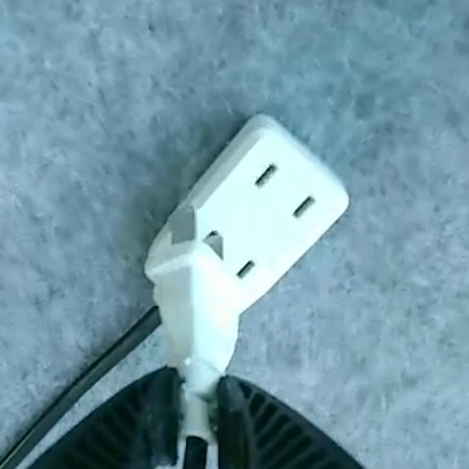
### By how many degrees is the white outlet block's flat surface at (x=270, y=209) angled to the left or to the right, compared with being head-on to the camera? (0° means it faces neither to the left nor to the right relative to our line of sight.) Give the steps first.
Normal (right, down, forward): (0.03, 0.31, -0.95)
Result: 5 degrees right.

